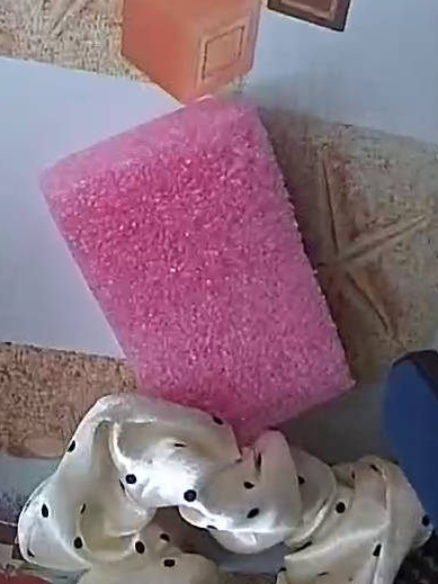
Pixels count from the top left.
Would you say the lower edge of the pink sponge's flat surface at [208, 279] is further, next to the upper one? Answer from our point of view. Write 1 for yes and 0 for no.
1

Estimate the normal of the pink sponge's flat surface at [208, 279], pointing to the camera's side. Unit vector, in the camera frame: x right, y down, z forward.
x=0.22, y=0.33, z=-0.92

